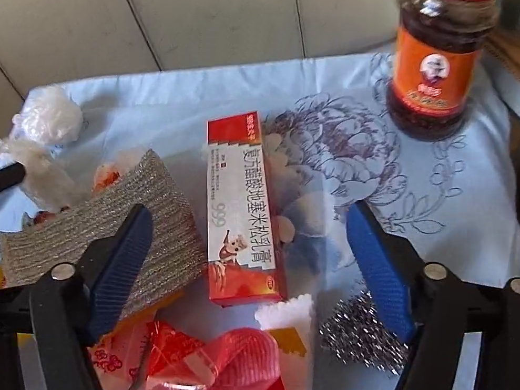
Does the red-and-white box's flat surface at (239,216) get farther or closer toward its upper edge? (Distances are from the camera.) farther
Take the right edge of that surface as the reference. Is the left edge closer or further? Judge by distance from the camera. further
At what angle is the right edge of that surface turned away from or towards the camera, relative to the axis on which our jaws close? towards by 12 deg
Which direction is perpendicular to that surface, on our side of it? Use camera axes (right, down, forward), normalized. (-0.18, -0.46, -0.87)
